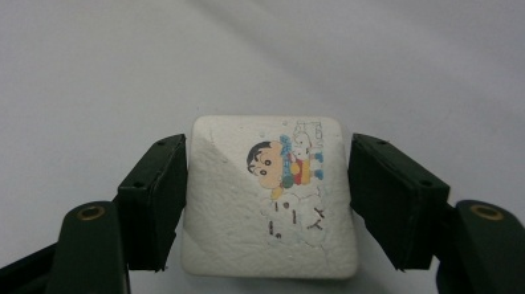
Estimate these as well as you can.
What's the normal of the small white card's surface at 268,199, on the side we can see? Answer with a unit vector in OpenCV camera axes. x=0.02, y=-0.35, z=-0.94
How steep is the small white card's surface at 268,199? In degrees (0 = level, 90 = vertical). 4 deg
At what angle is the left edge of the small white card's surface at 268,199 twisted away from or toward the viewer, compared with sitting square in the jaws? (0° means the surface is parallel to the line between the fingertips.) away by 3 deg
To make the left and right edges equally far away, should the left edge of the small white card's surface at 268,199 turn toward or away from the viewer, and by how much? turn it away from the viewer by 3 deg
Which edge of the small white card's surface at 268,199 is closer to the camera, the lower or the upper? lower
